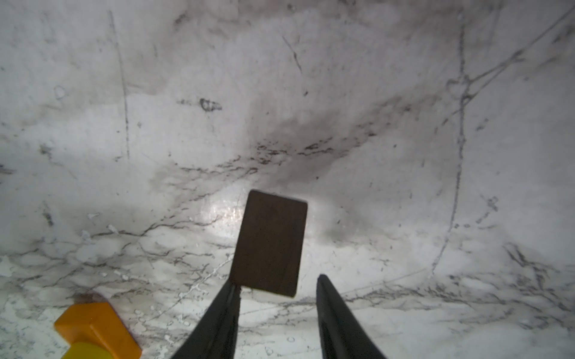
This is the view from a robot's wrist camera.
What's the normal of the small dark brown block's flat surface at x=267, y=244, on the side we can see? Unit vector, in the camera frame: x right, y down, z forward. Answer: x=0.08, y=-0.30, z=-0.95
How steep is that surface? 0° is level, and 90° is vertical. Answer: 44°
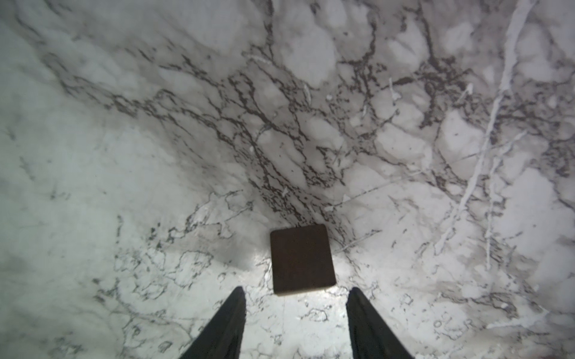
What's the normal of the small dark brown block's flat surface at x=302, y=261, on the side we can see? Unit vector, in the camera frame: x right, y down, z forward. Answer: x=0.02, y=-0.47, z=-0.88
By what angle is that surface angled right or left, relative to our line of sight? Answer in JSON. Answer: {"direction": "right", "degrees": 5}
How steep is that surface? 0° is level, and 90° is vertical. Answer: 42°
